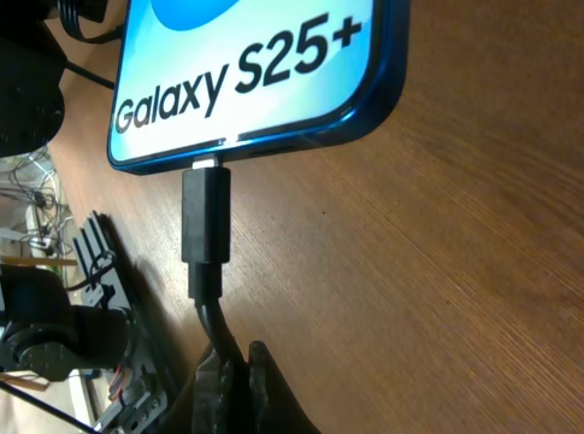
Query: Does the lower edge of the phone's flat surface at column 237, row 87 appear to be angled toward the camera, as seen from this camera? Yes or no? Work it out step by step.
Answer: Normal (right, down, forward): x=-0.55, y=-0.17, z=-0.82
Result: Yes
